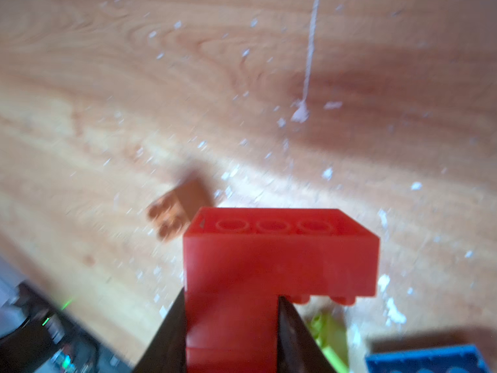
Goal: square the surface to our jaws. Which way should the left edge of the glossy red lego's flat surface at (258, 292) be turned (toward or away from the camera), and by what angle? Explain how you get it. Normal (right, down, forward): [-0.03, 0.12, -0.99]
Line between the fingertips: [1.00, 0.01, 0.07]
Result: turn it toward the camera by 5°
